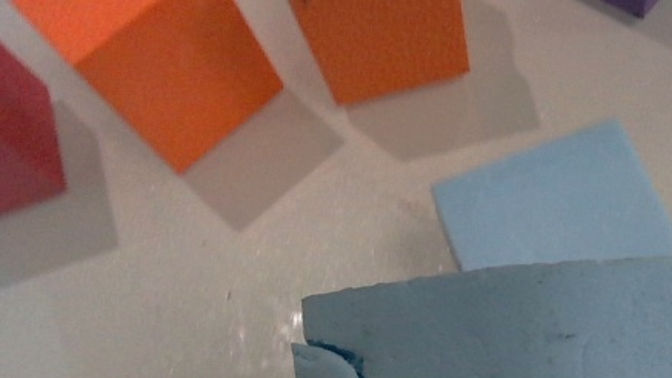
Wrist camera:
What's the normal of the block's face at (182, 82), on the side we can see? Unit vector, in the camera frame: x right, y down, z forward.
(0.61, 0.56, -0.56)

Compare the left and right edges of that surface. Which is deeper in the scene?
right

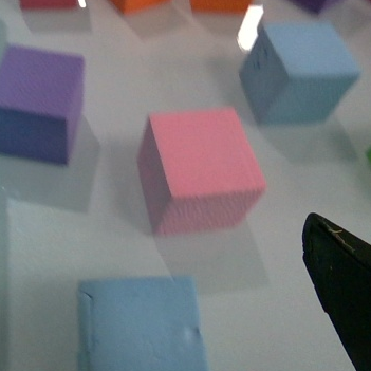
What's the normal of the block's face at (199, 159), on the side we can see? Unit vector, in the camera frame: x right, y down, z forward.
(0.22, -0.48, -0.85)

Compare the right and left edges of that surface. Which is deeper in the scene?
right

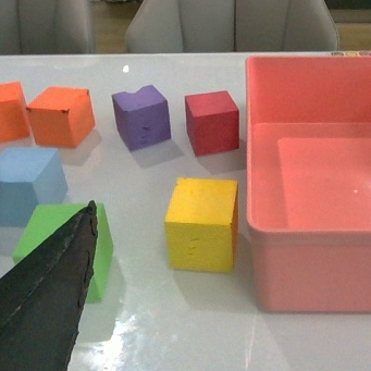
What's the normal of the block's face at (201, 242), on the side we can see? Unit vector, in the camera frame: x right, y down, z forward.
(-0.18, 0.65, -0.74)

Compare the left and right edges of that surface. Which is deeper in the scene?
left

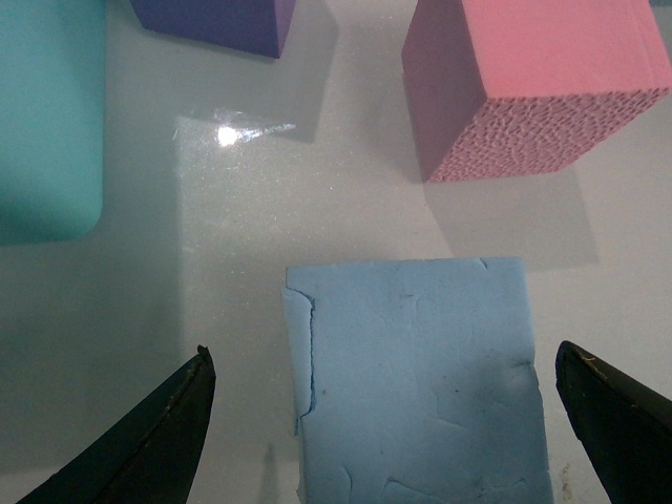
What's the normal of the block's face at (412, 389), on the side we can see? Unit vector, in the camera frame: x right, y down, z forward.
(0.08, -0.25, -0.96)

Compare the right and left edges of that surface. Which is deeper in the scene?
right

